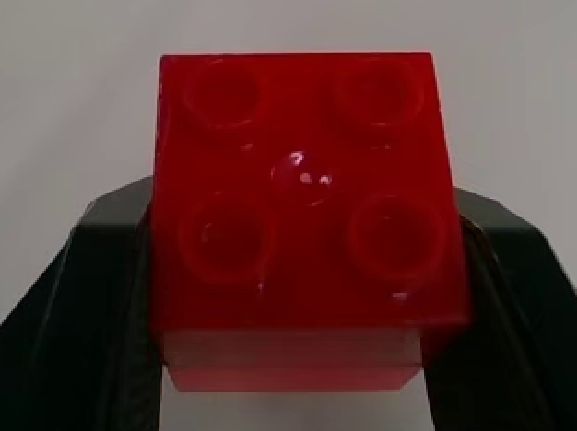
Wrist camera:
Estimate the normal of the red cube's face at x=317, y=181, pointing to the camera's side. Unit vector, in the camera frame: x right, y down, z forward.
x=0.00, y=-0.32, z=-0.95
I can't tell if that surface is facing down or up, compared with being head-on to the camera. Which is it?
up
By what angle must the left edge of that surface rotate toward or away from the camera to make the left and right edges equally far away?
turn it away from the camera by 2 degrees
